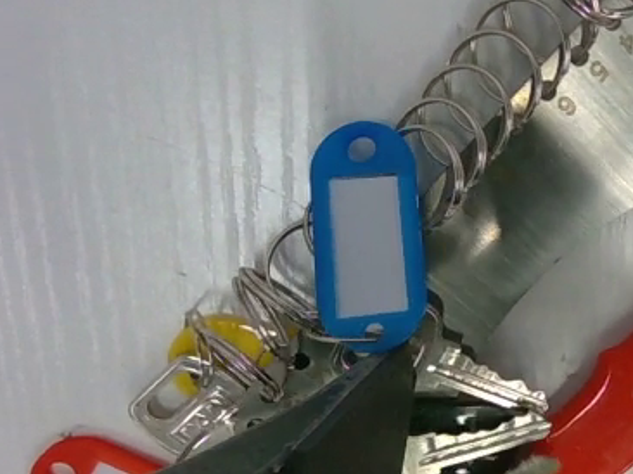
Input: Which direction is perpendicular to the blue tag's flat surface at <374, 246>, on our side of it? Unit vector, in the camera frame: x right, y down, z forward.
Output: (-0.10, -0.07, -0.99)
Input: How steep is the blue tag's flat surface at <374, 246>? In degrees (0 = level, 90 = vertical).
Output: 16 deg.
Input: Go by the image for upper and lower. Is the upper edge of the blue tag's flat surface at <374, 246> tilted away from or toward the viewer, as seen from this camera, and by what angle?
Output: 3 deg away.
